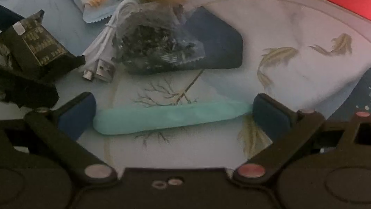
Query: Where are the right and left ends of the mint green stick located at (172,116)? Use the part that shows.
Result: (251,105) and (93,123)
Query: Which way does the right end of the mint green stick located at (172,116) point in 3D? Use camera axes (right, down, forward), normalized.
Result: [0.98, -0.12, 0.16]
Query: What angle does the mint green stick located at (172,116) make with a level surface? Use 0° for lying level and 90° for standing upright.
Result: 3 degrees
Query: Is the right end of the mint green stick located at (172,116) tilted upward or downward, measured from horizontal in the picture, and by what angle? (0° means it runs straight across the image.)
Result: 7 degrees up
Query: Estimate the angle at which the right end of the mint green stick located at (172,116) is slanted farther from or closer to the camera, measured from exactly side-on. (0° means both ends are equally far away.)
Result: 7 degrees farther
